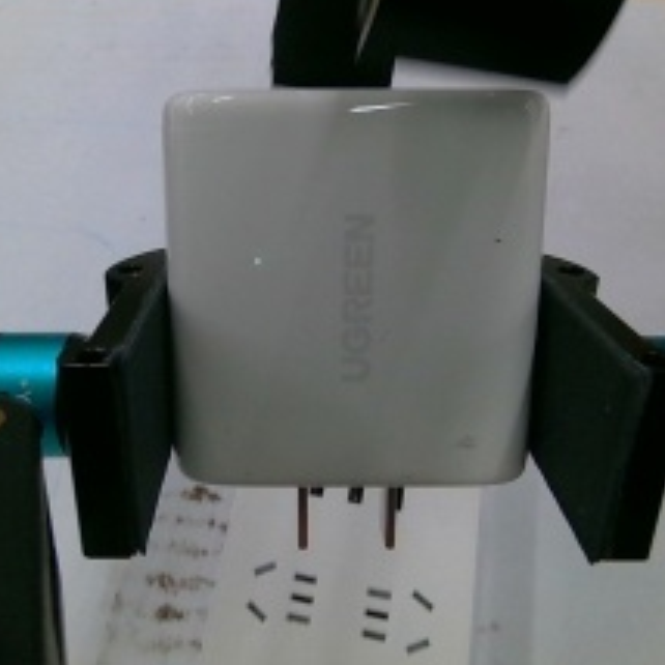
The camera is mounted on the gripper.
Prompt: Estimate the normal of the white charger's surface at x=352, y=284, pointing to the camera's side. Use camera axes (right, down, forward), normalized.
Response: [0.04, 0.27, -0.96]

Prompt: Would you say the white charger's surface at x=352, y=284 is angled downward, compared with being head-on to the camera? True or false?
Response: true

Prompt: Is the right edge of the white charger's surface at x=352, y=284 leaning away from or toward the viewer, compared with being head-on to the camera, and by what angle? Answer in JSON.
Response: {"direction": "away", "degrees": 4}

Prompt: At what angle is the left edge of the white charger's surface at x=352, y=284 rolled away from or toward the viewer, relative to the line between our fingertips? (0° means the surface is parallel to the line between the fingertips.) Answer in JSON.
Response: {"direction": "away", "degrees": 2}

